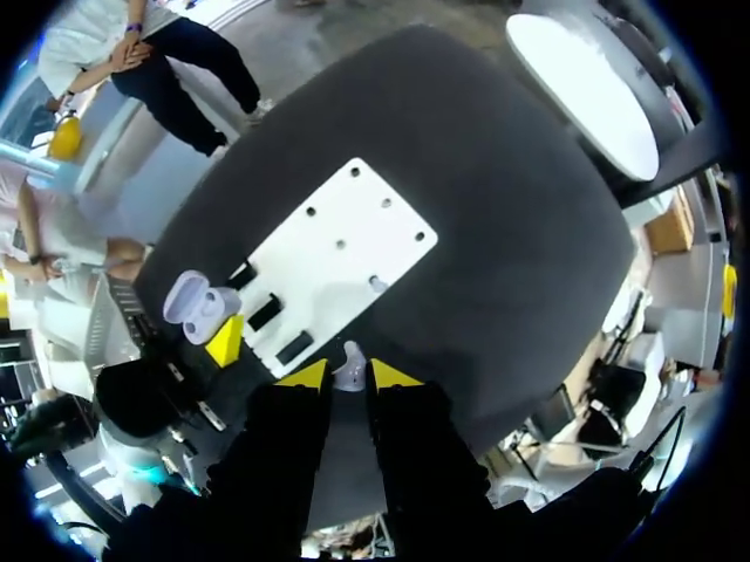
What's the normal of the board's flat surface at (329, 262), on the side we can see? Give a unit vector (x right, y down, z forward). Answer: x=-0.04, y=0.01, z=-1.00
